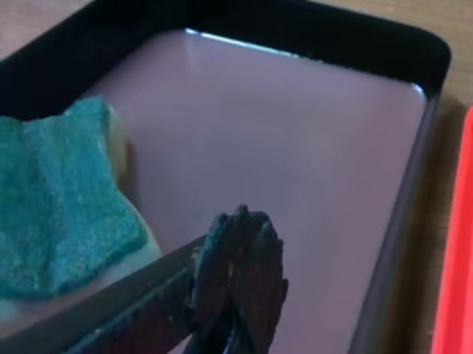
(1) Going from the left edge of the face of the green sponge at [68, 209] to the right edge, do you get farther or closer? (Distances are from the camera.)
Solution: Closer.
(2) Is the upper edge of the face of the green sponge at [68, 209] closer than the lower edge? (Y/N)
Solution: N
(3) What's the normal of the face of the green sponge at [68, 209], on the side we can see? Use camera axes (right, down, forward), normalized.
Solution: (-0.21, -0.63, -0.75)
